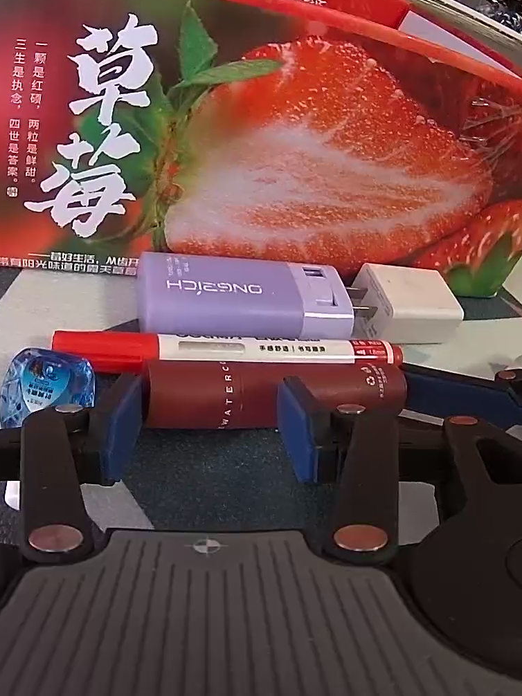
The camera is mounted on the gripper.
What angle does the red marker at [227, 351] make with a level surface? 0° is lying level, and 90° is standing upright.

1 degree

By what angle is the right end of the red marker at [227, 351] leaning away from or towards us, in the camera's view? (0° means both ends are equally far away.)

away from us by 19 degrees

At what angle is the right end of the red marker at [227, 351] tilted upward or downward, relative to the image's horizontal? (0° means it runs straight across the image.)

downward by 1 degree

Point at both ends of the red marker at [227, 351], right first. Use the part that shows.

[401, 350] and [52, 345]

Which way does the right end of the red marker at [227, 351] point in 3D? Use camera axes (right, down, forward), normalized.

(0.93, 0.01, 0.36)

